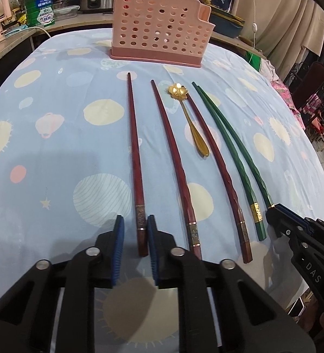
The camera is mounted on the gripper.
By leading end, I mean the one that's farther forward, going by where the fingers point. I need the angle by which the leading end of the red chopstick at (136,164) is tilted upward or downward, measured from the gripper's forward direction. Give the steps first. Ends: upper (128,72); lower (143,256)
Axis, lower to upper (right, down, forward): (-0.14, -0.90, 0.42)
Fingers: (-0.17, -0.27, 0.95)
Result: Up by 49°.
